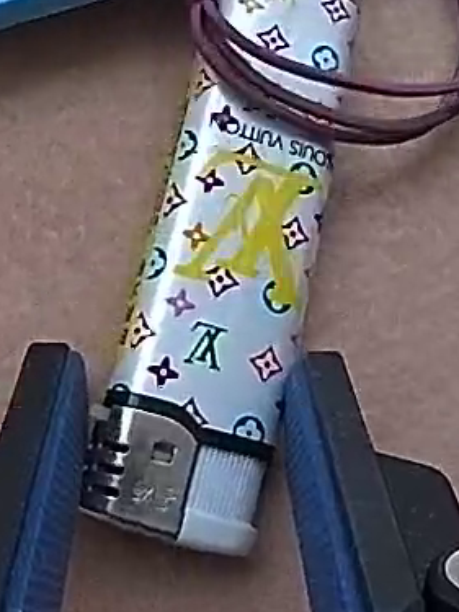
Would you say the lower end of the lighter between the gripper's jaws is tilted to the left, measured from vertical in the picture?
yes
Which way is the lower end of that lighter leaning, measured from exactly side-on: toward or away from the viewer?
toward
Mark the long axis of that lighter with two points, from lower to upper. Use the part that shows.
(158, 545) and (260, 82)
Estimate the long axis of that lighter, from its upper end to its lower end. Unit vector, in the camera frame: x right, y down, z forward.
[-0.20, 0.95, -0.25]
